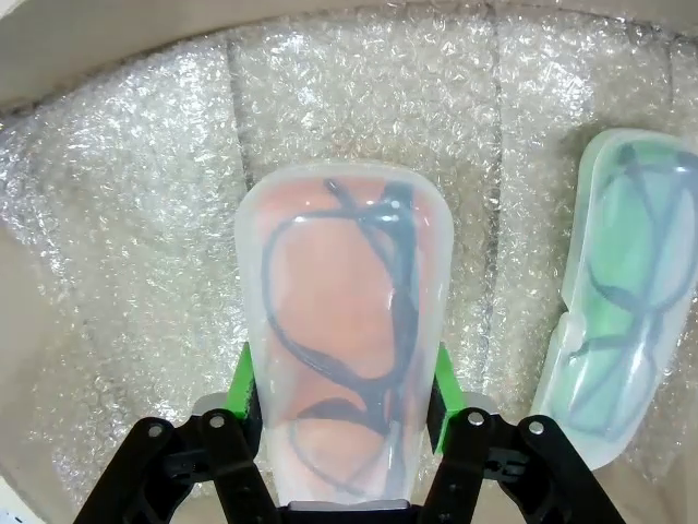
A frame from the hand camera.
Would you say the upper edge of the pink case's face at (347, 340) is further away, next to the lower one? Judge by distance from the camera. No.
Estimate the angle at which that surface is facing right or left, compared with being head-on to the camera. Left by 3 degrees.
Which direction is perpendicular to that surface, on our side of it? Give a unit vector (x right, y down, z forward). (-0.04, 0.27, -0.96)
